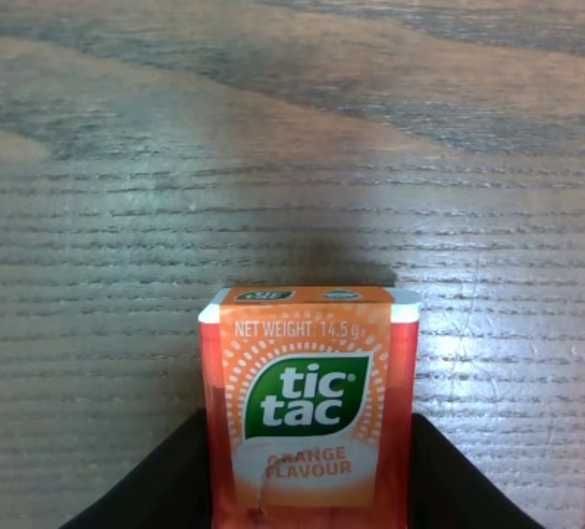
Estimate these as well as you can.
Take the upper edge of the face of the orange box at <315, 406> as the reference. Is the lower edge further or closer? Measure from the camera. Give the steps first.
Normal (right, down, forward): x=0.00, y=0.13, z=-0.99
Result: Further
